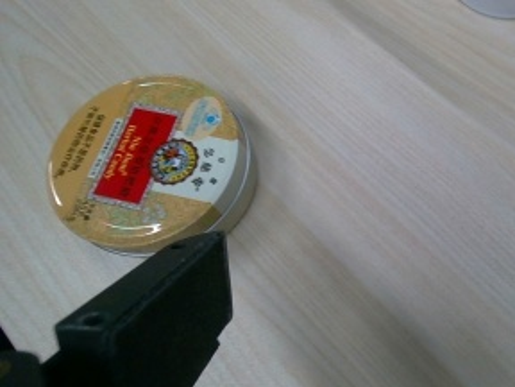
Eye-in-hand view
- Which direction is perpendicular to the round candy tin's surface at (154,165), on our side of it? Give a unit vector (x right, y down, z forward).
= [-0.30, -0.36, -0.89]
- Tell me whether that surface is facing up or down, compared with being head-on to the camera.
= up
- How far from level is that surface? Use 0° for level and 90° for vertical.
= 0°
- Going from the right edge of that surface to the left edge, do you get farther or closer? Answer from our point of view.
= farther
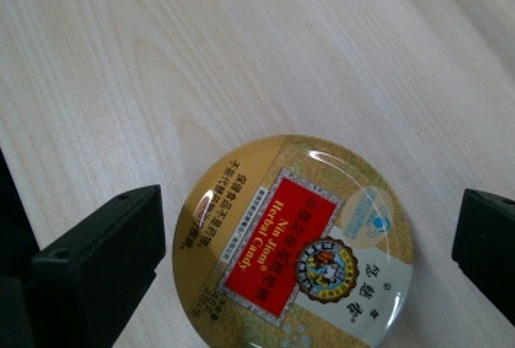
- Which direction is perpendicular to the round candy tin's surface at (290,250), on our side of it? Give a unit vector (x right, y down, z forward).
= [-0.09, -0.19, -0.98]
